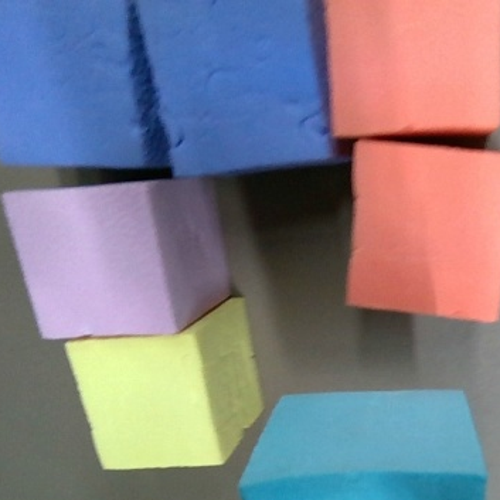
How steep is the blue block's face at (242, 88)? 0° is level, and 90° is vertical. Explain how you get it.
Normal (right, down, forward): [-0.34, 0.16, -0.93]
Up: [-0.34, 0.16, -0.93]
Result: 1°

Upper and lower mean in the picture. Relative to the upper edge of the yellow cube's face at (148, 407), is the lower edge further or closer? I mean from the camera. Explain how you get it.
Normal (right, down, forward): [-0.30, 0.17, -0.94]
Result: further

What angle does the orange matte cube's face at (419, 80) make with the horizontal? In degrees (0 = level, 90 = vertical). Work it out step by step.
Normal (right, down, forward): [-0.32, 0.18, -0.93]
Up: [-0.34, 0.16, -0.93]
Result: 1°

